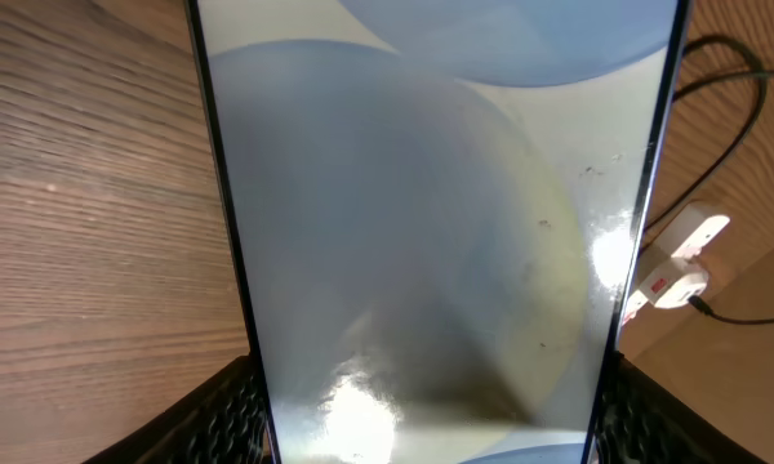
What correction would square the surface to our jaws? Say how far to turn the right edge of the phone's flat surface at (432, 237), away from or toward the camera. Turn it 3° away from the camera
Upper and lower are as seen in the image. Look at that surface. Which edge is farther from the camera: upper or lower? Lower
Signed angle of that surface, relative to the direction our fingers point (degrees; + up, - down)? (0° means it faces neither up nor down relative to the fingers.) 3
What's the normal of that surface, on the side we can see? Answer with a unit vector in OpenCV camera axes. x=-0.11, y=0.38, z=-0.92
